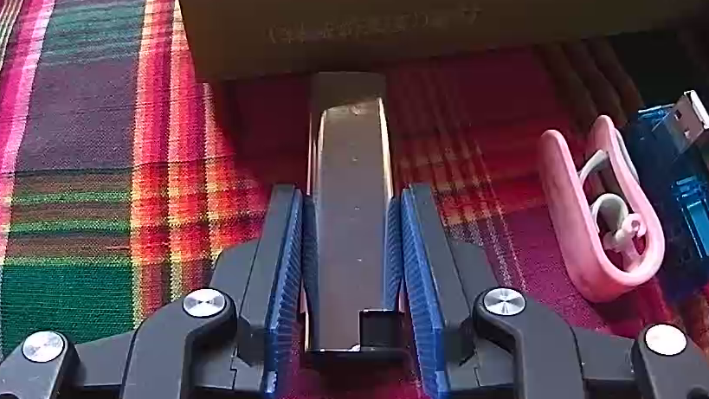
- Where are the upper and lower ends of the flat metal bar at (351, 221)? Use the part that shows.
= (349, 73) and (353, 368)
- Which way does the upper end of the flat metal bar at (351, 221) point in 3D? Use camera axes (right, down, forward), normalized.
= x=-0.02, y=-0.92, z=0.40
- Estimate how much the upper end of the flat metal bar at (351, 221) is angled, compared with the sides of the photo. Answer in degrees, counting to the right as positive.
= -1
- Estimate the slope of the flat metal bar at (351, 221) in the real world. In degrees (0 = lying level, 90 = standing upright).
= 1°
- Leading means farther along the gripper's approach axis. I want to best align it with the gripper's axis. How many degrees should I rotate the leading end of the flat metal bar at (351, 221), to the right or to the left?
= 0°
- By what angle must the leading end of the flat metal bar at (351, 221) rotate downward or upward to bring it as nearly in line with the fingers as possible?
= turn it downward by 37°
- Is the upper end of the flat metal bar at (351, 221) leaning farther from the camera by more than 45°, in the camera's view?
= no
